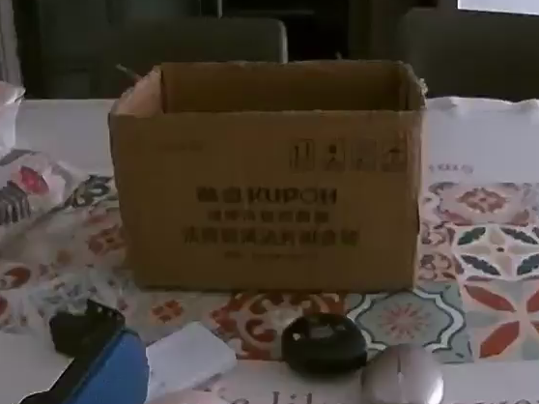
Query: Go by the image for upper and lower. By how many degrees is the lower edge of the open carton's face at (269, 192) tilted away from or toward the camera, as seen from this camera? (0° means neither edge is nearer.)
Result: 28 degrees away
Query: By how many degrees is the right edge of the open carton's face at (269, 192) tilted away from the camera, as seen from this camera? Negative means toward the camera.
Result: -8
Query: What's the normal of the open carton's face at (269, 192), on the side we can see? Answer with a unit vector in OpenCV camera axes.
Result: [-0.12, 0.48, -0.87]
